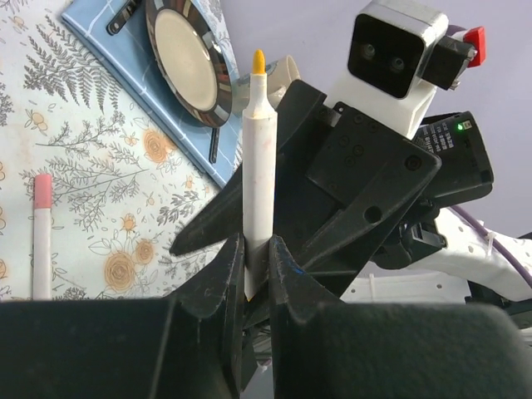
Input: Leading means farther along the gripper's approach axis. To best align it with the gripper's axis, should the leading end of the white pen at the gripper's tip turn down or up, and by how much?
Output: Turn it down by 67°
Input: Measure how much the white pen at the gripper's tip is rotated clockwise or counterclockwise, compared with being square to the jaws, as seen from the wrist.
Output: Clockwise by 1°
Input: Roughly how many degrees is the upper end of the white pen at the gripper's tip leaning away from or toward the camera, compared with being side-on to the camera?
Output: Toward by 27°
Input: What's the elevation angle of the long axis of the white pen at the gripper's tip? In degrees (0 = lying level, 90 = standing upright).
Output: 22°
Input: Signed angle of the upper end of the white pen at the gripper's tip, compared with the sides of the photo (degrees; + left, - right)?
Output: -1
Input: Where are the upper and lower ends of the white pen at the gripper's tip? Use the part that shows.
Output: (260, 50) and (256, 298)
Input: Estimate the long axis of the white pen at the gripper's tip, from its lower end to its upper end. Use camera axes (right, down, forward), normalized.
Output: [0.03, -0.89, -0.45]
